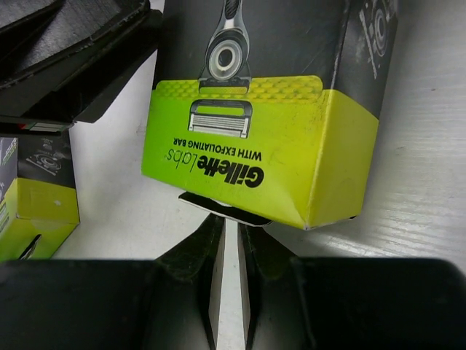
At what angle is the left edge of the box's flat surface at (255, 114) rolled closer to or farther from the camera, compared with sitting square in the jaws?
38° farther.
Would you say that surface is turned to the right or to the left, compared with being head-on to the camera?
Left.
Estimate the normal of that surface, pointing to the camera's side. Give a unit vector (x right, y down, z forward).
x=-0.61, y=-0.07, z=-0.79
